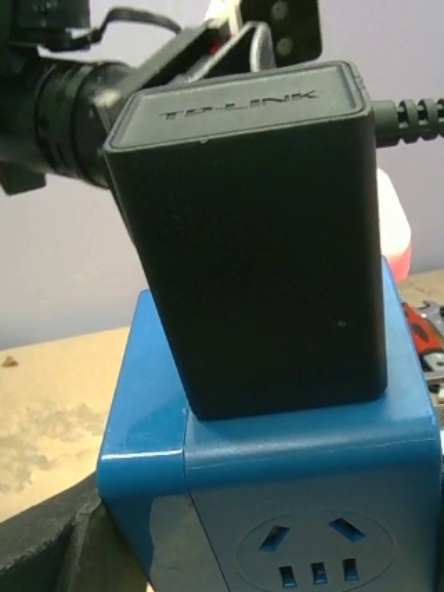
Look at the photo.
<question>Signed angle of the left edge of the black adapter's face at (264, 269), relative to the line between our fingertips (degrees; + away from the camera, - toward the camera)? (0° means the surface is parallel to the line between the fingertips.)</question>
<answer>-3</answer>
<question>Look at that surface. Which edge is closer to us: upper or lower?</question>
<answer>Upper.</answer>
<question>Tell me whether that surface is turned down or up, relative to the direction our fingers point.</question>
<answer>Up.</answer>
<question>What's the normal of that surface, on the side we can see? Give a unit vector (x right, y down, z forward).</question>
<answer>[-0.05, 0.56, -0.83]</answer>
